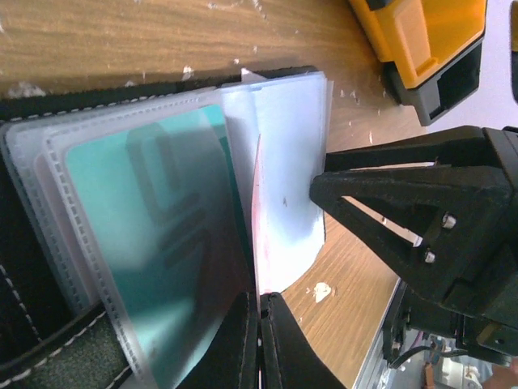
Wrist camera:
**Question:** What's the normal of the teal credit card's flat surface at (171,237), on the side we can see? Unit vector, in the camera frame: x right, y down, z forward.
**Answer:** [0.85, 0.03, -0.52]

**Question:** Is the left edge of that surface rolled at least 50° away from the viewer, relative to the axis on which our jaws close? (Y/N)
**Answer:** N

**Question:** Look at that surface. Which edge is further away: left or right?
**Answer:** right

